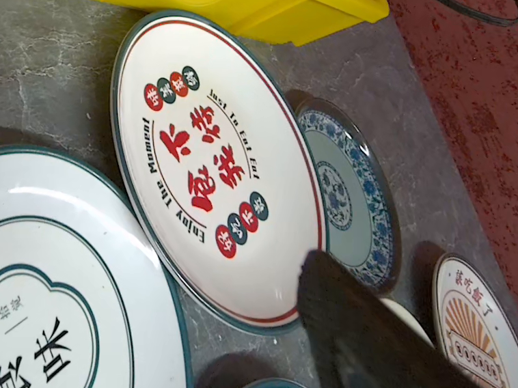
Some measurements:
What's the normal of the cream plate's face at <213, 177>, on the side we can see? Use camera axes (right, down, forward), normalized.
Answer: x=0.79, y=-0.27, z=-0.55
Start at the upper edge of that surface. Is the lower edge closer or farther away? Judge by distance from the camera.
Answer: Closer.
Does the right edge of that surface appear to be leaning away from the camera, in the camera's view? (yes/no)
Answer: Yes.
